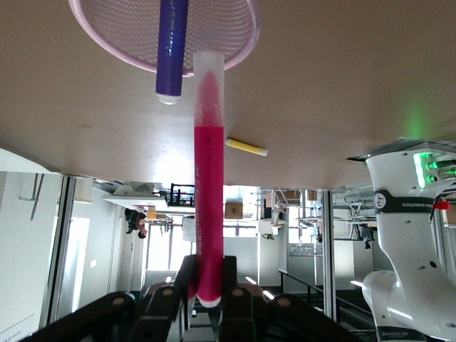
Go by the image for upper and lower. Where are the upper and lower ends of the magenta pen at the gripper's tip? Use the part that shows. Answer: (x=209, y=51) and (x=208, y=306)
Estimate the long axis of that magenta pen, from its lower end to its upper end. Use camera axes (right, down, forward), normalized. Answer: x=0.01, y=-1.00, z=-0.07
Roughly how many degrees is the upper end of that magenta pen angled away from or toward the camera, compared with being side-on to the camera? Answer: toward the camera by 7°
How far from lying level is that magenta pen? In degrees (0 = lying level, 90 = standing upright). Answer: 74°
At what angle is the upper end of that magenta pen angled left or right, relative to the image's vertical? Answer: 0°
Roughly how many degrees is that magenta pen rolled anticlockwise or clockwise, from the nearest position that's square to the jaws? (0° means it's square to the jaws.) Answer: clockwise by 1°
